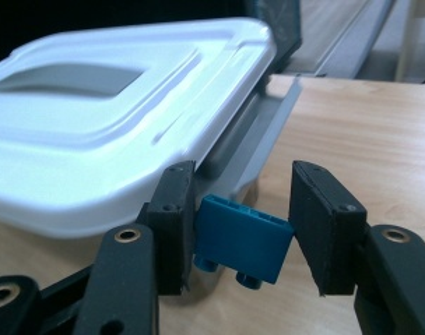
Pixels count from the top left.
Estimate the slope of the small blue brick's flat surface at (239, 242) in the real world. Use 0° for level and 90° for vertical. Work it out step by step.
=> Normal (right, down, forward): (-0.15, 0.07, -0.99)
Up: (-0.23, -0.73, -0.64)
Result: 52°
